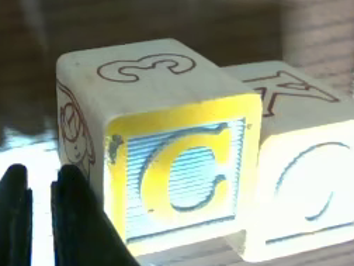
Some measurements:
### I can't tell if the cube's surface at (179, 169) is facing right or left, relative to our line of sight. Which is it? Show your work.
Normal (right, down, forward): x=0.43, y=0.47, z=-0.77
Result: Right

